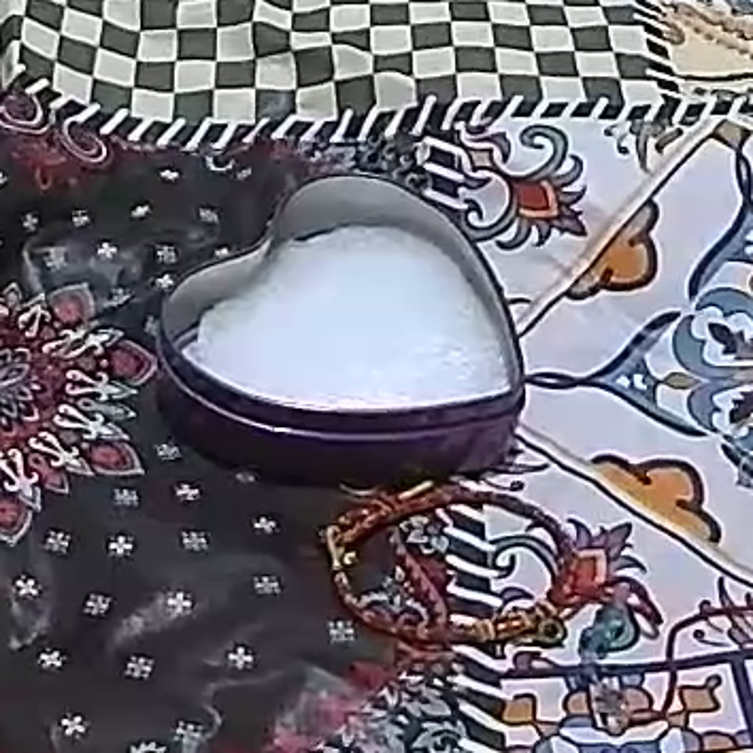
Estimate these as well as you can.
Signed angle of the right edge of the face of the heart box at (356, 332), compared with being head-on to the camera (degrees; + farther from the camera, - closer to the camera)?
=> 2
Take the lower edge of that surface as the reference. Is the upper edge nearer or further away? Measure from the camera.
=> further away
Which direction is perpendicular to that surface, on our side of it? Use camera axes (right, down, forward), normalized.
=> (0.03, -0.62, -0.78)
